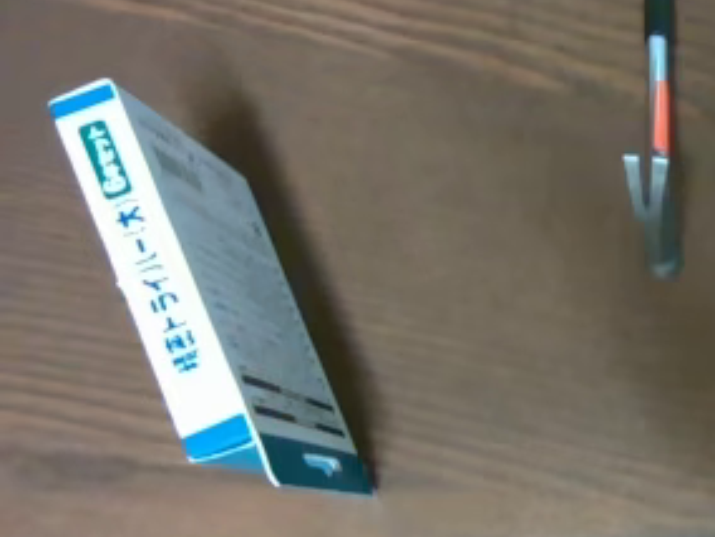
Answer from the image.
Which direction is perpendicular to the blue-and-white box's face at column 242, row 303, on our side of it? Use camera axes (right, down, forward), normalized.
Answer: (0.85, -0.45, -0.27)
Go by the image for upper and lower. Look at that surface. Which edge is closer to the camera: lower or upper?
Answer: lower
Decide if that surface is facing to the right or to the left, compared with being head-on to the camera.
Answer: right
